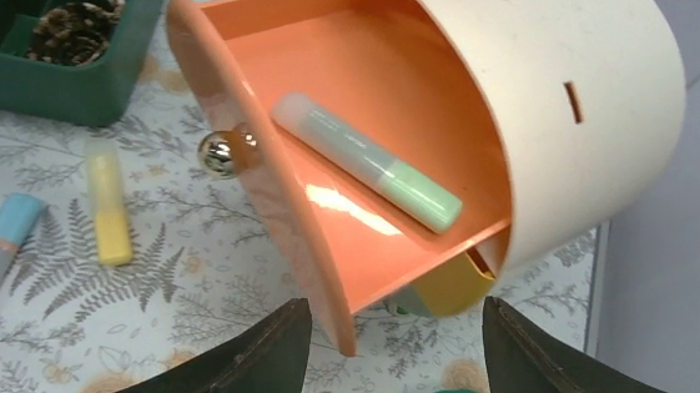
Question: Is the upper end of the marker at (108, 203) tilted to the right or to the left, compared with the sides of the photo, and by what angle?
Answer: to the left by 7 degrees

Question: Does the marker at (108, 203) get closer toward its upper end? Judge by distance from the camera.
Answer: no

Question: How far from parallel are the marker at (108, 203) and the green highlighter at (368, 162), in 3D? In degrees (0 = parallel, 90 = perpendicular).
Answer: 39 degrees

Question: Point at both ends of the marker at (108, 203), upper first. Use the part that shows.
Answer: (100, 140) and (115, 264)

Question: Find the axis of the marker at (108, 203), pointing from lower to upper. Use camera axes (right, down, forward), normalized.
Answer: (-0.28, -0.84, 0.46)

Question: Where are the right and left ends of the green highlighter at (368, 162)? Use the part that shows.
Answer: (455, 219) and (276, 101)

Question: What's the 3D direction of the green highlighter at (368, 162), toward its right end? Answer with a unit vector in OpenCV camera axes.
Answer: (0.82, 0.54, -0.20)

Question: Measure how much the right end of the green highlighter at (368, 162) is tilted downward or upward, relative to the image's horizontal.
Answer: downward by 33 degrees

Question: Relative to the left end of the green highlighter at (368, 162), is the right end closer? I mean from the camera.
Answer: yes

